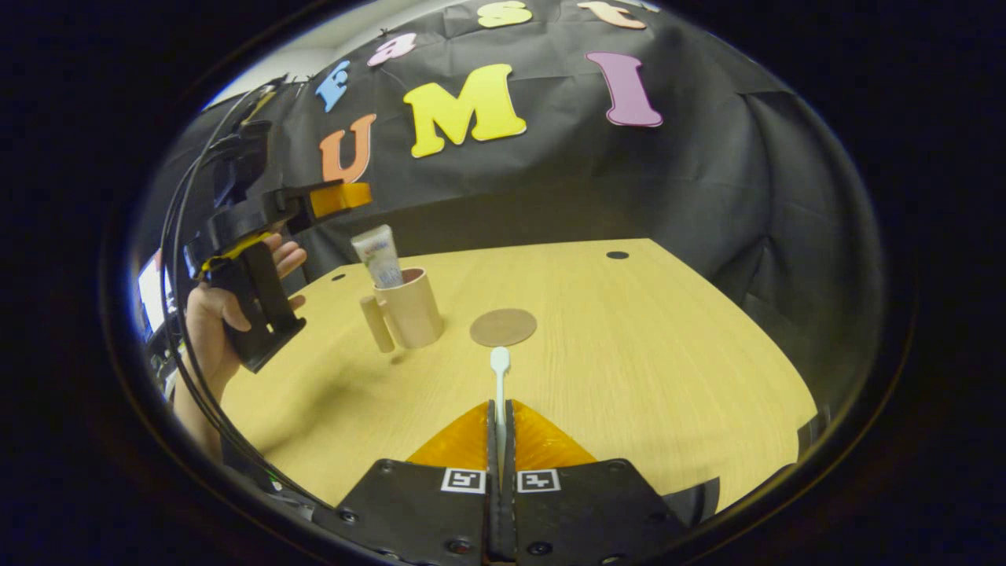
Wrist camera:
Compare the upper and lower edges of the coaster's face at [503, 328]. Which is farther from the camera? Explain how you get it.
Normal (right, down, forward): (-0.16, -0.91, -0.39)
Result: the upper edge
